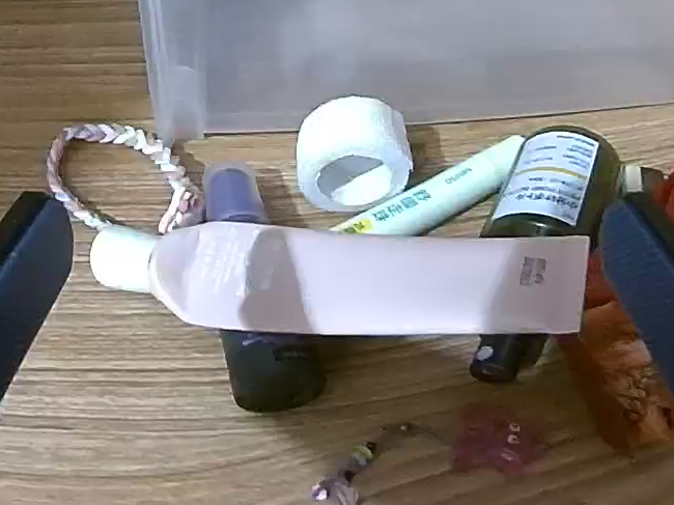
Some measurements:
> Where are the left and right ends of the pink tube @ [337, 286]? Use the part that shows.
[86, 257] and [589, 287]
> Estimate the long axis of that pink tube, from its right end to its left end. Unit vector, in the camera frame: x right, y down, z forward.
(-0.91, -0.03, 0.41)
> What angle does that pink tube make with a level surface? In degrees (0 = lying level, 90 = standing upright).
23°
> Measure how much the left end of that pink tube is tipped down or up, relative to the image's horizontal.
up by 3°
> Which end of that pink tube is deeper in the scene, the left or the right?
left
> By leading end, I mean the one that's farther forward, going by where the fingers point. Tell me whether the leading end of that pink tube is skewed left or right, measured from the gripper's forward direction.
left
